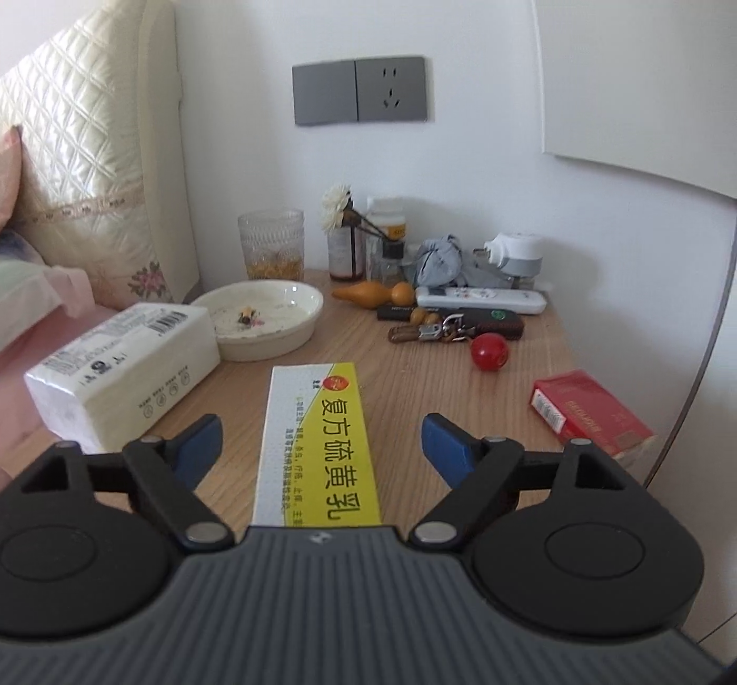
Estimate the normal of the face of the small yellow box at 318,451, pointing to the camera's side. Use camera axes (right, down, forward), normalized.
[0.00, -0.87, -0.49]

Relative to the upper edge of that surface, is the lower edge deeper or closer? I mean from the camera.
closer

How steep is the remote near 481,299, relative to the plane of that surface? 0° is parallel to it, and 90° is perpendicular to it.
1 deg

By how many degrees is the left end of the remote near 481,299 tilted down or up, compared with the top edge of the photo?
3 deg up

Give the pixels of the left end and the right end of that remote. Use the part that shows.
415,295 and 546,302

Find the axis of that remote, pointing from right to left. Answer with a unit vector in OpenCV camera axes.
[-1.00, -0.05, 0.04]

